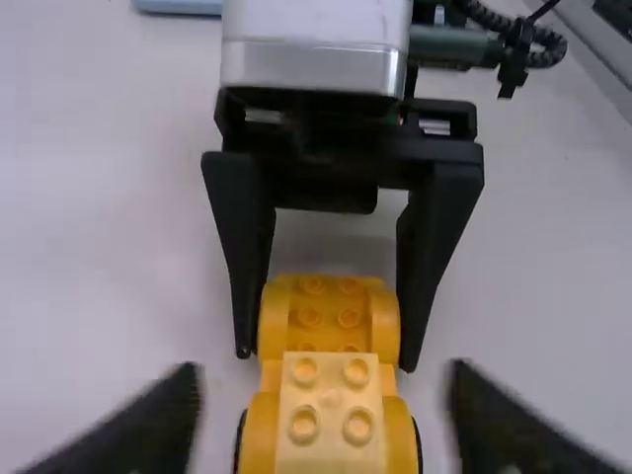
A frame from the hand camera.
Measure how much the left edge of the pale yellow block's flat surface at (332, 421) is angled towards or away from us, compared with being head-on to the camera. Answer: 4° towards.
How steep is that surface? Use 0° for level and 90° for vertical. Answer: 3°.
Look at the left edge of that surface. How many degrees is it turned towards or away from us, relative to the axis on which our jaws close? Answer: 3° towards.
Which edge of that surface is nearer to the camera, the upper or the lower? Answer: Lower.
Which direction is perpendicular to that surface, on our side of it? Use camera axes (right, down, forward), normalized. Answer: (0.04, -0.60, -0.80)
